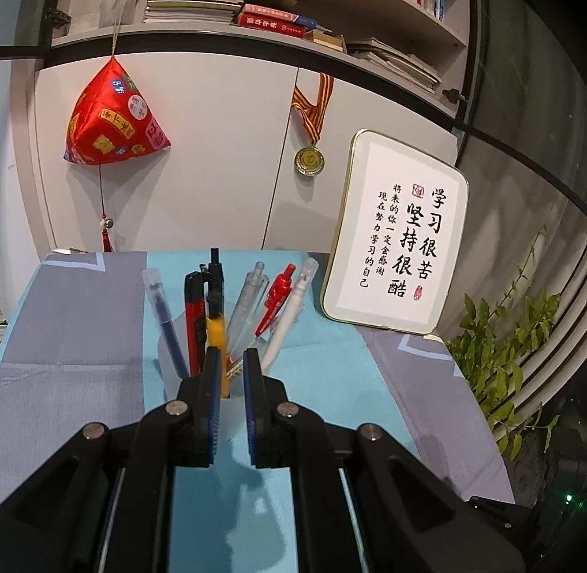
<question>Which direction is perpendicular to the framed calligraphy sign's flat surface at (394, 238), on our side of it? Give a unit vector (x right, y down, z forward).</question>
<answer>x=0.13, y=0.26, z=-0.96</answer>
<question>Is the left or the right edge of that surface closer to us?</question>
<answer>The left edge</answer>
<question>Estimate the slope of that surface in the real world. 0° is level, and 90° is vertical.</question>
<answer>65°</answer>
